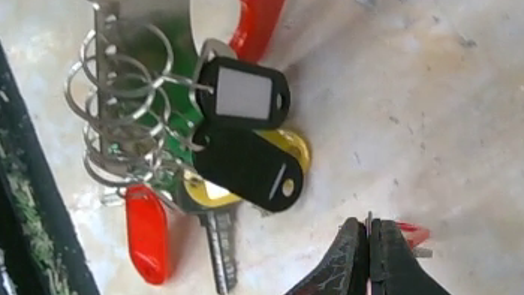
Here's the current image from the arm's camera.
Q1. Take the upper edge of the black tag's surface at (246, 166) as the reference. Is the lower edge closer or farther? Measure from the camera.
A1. Farther

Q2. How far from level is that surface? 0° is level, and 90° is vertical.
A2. 65°

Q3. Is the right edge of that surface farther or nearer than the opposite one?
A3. Farther

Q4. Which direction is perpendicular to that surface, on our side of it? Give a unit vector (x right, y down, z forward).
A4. x=0.52, y=0.25, z=-0.82

